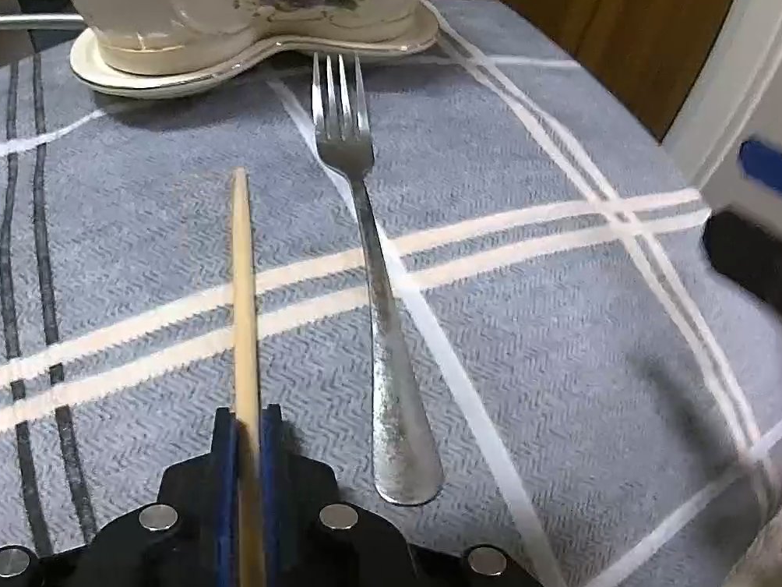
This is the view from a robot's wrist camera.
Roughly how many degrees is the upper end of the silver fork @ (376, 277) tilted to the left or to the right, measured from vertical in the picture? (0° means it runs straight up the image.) Left by 11 degrees
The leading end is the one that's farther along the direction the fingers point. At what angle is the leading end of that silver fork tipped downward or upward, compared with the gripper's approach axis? Up by 45 degrees
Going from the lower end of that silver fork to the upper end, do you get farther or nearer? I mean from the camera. Farther
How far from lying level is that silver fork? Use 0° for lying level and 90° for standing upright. 0 degrees
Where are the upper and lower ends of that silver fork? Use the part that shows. (320, 52) and (410, 505)
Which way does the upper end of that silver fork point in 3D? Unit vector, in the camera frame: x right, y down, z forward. x=-0.18, y=-0.85, z=0.49
